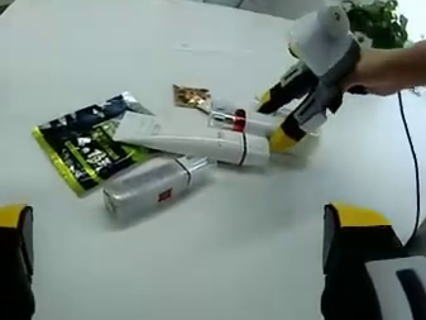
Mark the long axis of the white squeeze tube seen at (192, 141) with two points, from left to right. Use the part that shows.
(116, 125) and (269, 153)
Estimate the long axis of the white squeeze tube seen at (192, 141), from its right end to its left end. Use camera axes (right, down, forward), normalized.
x=-0.98, y=-0.18, z=-0.09
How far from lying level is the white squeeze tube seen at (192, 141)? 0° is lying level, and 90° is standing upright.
5 degrees.
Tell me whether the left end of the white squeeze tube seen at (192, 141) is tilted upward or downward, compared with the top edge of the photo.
Upward.
